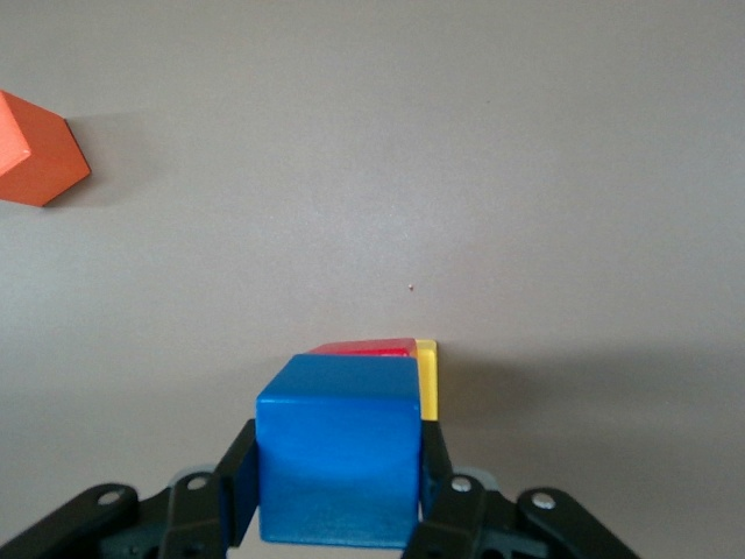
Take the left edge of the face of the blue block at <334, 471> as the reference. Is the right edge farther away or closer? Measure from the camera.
closer

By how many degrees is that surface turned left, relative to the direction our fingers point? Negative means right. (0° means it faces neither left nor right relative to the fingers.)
4

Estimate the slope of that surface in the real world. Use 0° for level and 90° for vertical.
5°

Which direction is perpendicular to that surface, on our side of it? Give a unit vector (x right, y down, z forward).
(-0.07, 0.00, -1.00)

